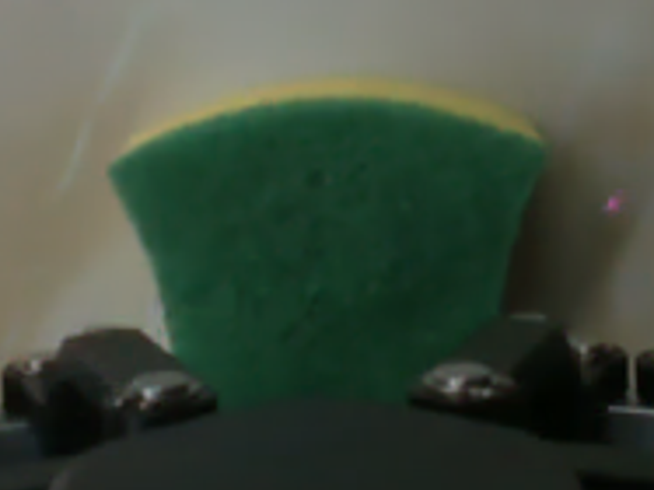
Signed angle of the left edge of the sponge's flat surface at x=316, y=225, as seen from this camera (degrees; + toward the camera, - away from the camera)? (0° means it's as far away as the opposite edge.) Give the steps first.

Normal (right, down, forward): [0.05, 0.22, -0.98]
Result: 2

